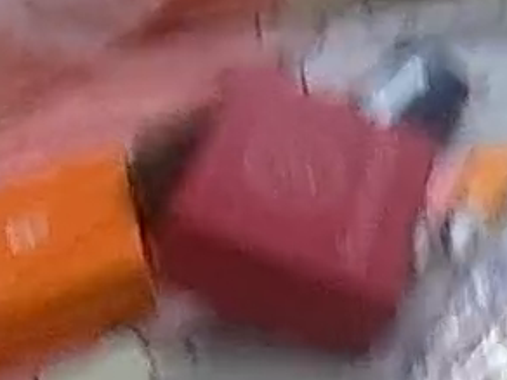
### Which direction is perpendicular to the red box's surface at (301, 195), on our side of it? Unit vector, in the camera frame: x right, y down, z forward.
x=0.20, y=-0.62, z=-0.75

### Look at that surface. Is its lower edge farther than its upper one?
No

